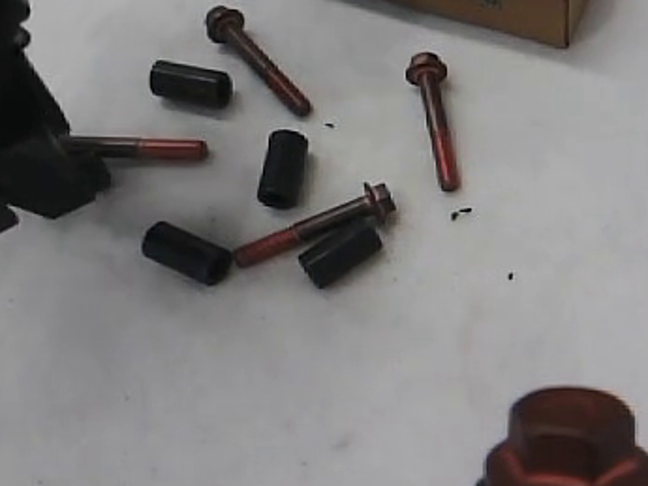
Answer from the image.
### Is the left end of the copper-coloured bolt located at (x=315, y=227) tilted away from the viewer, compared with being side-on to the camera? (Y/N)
Y

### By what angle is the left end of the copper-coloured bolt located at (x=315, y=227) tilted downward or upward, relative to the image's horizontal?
downward by 23°

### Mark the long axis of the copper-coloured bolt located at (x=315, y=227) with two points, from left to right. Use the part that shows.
(x=234, y=261) and (x=391, y=195)

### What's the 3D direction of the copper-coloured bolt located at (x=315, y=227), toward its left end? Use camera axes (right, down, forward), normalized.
[-0.91, 0.40, 0.14]

